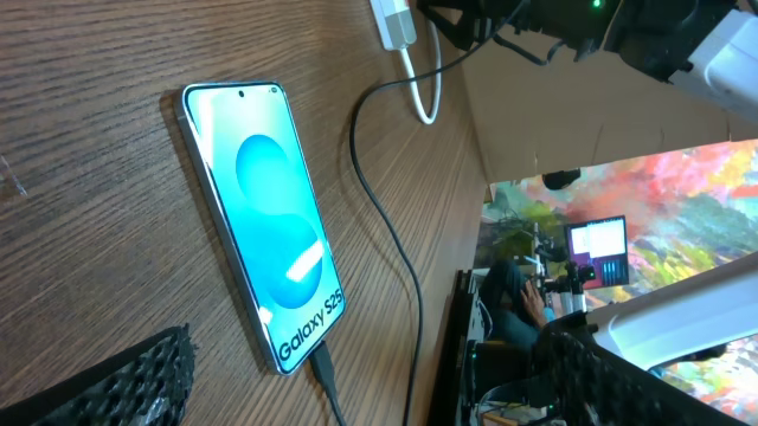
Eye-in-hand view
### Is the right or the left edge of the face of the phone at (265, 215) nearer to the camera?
The left edge

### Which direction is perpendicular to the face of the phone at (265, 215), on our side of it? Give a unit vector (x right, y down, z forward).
(0.88, -0.11, -0.45)

